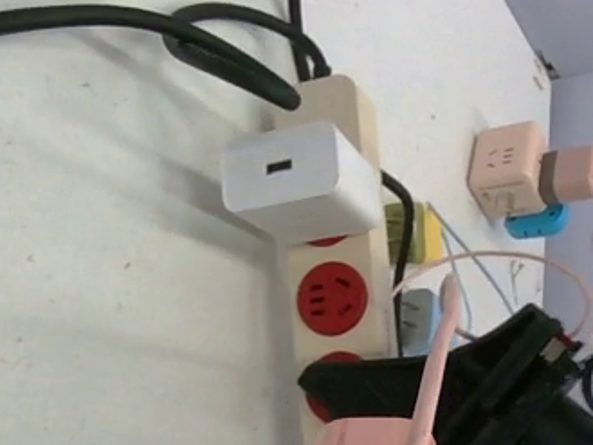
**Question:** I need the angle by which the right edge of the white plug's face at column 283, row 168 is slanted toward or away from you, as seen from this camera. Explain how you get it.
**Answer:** Normal (right, down, forward): x=-0.40, y=-0.20, z=-0.90
Result: 25° toward

